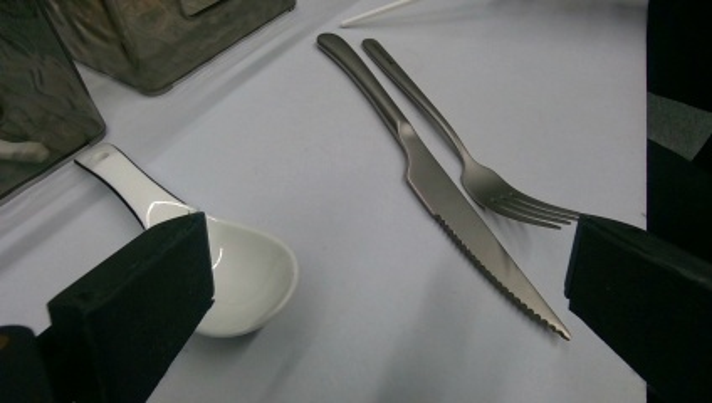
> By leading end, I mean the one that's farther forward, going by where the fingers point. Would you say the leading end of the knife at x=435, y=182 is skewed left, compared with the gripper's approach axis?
Yes.
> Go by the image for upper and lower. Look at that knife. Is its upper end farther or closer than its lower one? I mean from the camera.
Farther.
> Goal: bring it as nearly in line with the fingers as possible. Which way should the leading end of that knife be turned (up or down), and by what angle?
Turn it 37 degrees down.
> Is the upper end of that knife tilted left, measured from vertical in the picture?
Yes.
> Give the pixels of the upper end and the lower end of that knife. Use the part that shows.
x=327, y=29 and x=552, y=348
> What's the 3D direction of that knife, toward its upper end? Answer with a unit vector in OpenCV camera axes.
(-0.40, -0.75, 0.53)
